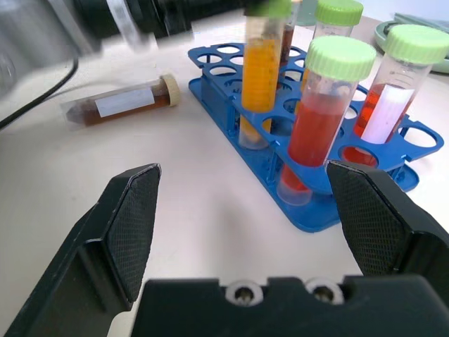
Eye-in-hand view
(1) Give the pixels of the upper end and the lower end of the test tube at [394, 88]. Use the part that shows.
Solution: [425, 26] and [368, 141]
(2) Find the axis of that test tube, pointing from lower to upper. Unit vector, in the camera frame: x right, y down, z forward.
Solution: [-0.01, -0.69, -0.73]
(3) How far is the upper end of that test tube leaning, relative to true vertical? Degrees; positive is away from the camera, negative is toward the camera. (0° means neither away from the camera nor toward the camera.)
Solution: -4
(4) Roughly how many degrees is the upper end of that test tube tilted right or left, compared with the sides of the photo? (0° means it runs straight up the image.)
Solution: right by 26°
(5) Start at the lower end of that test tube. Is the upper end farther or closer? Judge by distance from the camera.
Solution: closer
